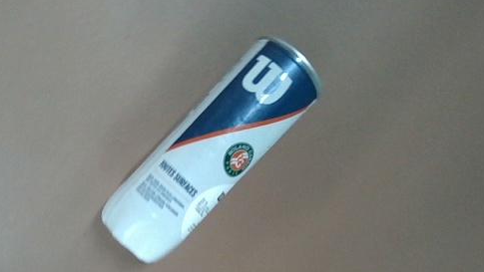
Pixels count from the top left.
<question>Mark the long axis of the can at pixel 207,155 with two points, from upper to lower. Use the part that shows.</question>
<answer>300,53 and 124,247</answer>
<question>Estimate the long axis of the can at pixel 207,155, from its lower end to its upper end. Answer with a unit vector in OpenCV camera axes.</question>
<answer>(0.66, -0.72, 0.20)</answer>
